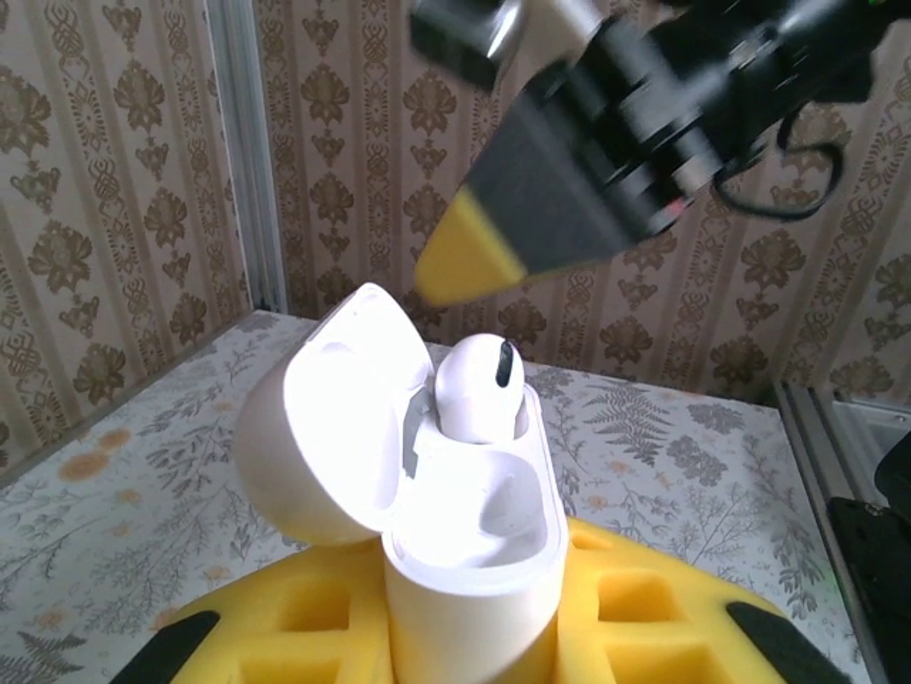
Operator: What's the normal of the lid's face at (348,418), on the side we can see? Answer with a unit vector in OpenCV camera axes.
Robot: x=0.85, y=-0.47, z=-0.24
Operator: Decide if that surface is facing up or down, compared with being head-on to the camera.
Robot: Up.
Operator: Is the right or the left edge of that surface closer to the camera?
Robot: Left.
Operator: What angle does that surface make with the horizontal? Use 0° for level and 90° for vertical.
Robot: 56°.
